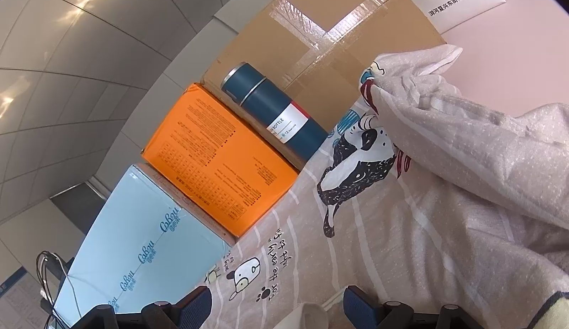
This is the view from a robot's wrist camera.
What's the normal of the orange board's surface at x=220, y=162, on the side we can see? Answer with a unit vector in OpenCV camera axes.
[-0.05, 0.26, -0.96]
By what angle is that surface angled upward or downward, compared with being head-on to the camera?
Down by 15°.
